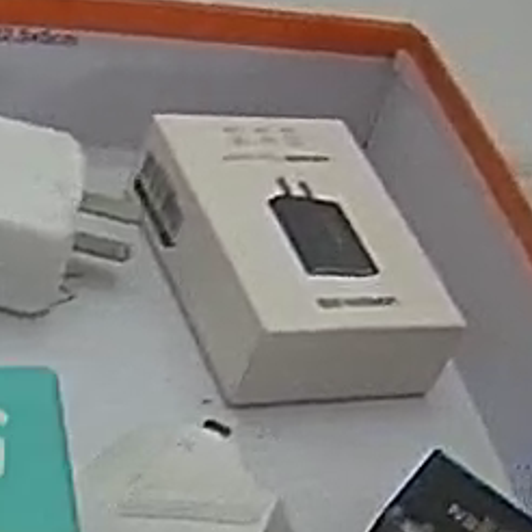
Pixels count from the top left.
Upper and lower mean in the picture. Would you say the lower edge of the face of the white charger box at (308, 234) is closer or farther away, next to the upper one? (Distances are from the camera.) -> Closer
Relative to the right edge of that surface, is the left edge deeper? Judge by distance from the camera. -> No
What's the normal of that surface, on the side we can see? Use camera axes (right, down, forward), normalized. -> (0.34, -0.70, -0.63)
